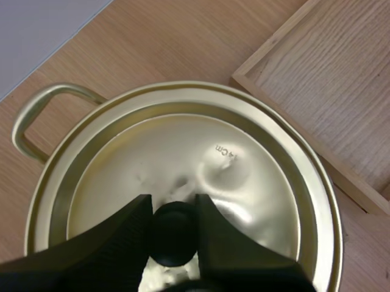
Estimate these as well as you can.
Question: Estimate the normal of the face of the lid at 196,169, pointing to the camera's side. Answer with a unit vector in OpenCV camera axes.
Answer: (-0.09, -0.13, -0.99)

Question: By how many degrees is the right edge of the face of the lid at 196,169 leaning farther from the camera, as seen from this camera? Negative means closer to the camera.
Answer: -5

